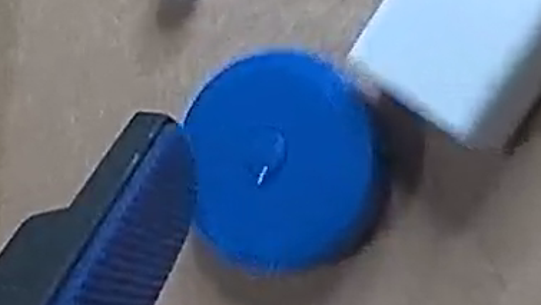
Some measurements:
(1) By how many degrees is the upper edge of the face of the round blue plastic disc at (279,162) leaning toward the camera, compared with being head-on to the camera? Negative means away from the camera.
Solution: -7
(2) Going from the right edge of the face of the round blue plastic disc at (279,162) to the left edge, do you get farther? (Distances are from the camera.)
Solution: yes
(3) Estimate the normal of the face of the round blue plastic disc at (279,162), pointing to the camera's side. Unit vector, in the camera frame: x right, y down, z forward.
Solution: [-0.49, -0.12, -0.86]
